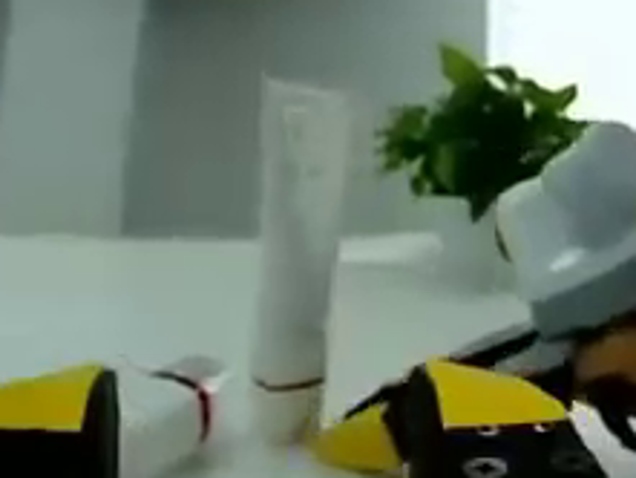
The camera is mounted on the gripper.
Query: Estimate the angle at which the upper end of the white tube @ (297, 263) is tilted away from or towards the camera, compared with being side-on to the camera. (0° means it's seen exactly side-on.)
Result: Towards by 7 deg.
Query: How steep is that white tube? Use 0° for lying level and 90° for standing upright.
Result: 88 deg.
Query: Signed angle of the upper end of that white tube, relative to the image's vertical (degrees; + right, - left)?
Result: 4
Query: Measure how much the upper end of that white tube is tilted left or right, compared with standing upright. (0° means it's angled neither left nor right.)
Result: 0 deg.
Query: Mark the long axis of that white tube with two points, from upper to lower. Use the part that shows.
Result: (308, 84) and (282, 442)
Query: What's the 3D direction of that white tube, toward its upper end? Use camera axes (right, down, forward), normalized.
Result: x=0.06, y=-1.00, z=-0.06
